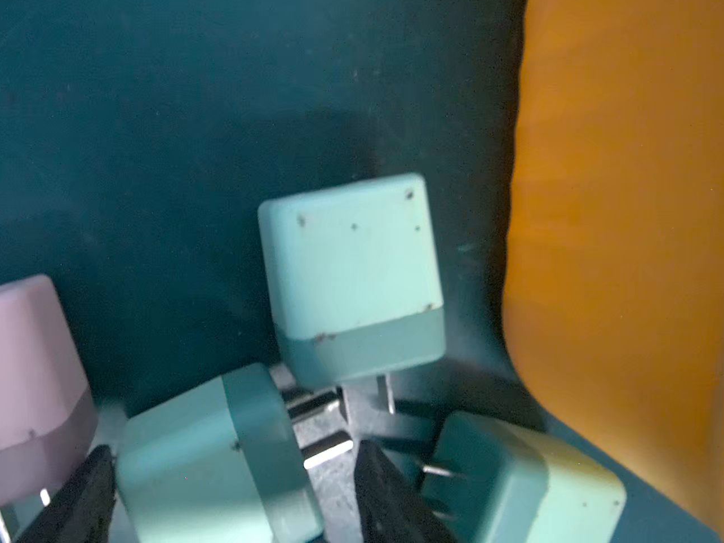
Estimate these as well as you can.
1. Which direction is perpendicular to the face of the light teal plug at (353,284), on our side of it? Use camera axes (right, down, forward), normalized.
x=0.40, y=0.20, z=-0.89
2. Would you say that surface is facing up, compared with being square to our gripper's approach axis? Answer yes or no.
Yes.
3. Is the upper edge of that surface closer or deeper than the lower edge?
Closer.
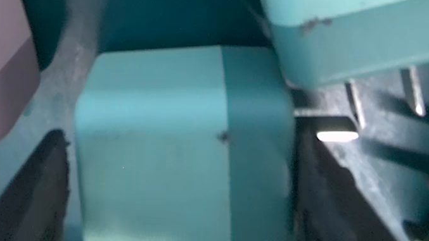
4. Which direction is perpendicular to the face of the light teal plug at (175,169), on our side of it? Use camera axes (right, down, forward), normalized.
x=0.01, y=0.51, z=-0.86
